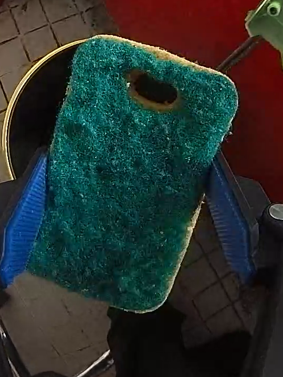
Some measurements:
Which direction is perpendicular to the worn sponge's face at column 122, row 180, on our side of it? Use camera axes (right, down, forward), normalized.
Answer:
[0.00, 0.14, -0.99]
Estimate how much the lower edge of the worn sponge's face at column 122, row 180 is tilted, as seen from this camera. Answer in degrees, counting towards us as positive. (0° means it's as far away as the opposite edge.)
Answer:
-6
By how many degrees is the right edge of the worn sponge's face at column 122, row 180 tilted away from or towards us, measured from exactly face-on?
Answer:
4° towards us.
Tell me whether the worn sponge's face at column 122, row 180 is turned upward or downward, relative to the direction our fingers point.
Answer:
Upward.
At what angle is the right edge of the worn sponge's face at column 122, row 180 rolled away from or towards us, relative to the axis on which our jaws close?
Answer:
4° towards us.
